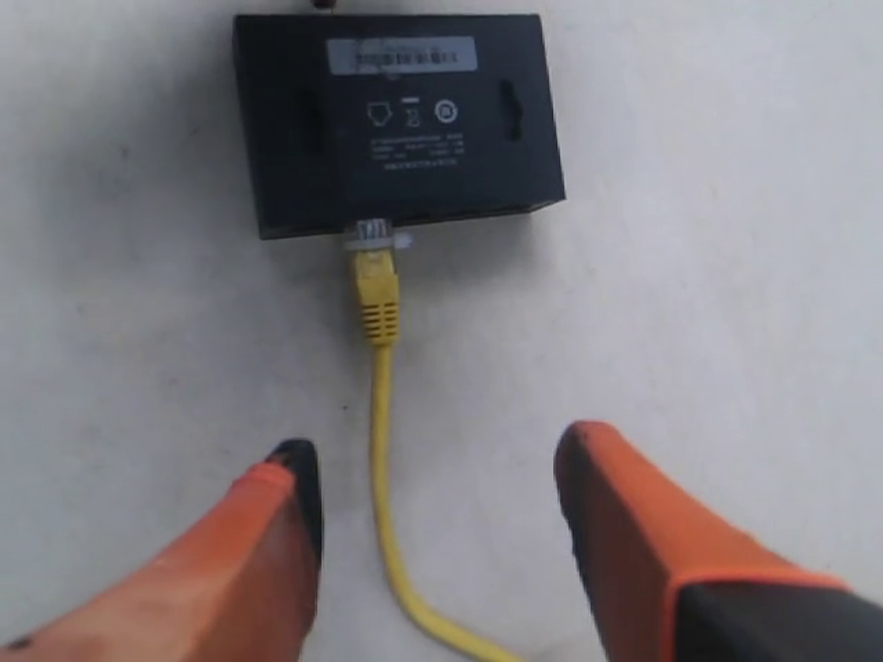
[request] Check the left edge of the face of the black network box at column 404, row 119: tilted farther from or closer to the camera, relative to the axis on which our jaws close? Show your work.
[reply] Normal (right, down, forward): (0.32, -0.04, -0.95)
Line between the fingertips: (1.00, 0.02, 0.02)
Result: Closer to the camera
